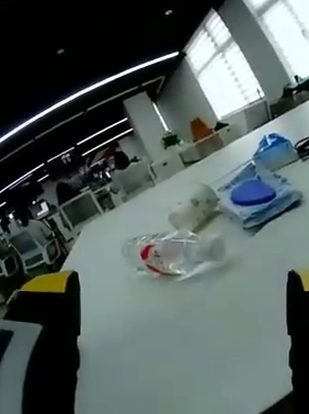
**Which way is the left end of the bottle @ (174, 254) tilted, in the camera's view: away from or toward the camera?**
Away from the camera.

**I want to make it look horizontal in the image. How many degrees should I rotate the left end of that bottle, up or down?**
Turn it up by 4 degrees.

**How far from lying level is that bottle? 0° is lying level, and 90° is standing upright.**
6 degrees.

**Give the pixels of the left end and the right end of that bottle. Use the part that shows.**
(123, 256) and (224, 248)

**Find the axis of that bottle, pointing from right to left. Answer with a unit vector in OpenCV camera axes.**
x=-0.77, y=0.17, z=0.61

